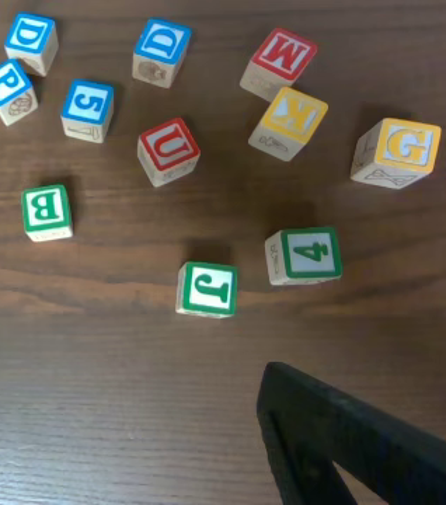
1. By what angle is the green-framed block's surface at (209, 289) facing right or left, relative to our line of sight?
11° right
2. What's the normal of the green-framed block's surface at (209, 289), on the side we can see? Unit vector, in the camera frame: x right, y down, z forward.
x=0.21, y=-0.18, z=-0.96
